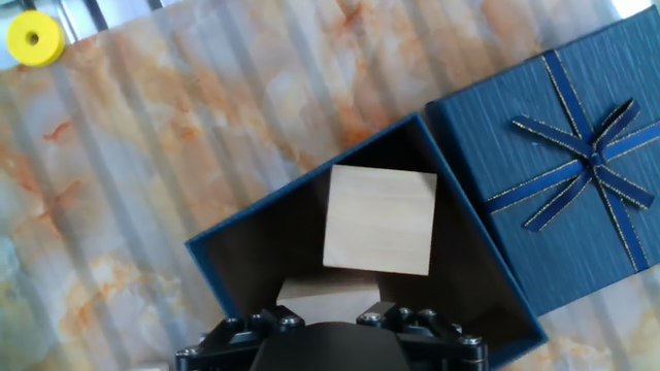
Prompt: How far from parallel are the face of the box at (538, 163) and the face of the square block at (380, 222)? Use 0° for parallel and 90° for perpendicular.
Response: 1°

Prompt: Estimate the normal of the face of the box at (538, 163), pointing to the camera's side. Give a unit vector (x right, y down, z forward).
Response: x=-0.01, y=0.03, z=-1.00

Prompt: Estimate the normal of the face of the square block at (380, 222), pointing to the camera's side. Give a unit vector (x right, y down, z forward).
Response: x=-0.01, y=0.01, z=-1.00

